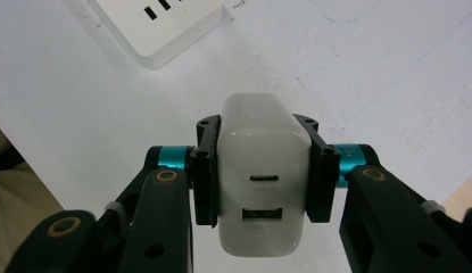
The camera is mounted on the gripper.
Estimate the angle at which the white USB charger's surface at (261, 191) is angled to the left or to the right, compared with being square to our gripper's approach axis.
0°
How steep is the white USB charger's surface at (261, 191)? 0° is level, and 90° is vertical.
23°
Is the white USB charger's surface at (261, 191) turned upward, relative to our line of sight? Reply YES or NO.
NO
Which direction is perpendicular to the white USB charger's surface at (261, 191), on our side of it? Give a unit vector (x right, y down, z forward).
x=0.02, y=0.30, z=-0.95
